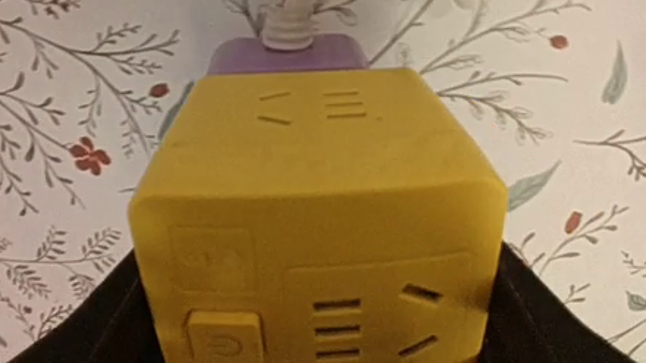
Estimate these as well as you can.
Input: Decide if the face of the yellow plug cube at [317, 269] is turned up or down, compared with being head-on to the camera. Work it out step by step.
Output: Normal (right, down, forward): (0.03, 0.47, -0.88)
Result: down
